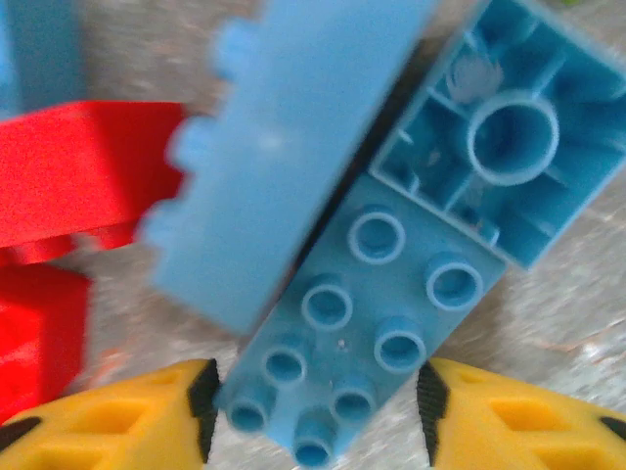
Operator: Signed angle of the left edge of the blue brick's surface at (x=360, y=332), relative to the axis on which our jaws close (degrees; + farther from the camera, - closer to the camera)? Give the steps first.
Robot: Normal (right, down, forward): [-0.14, 0.31, -0.94]
Line between the fingertips: [1.00, 0.00, -0.01]
Result: 7
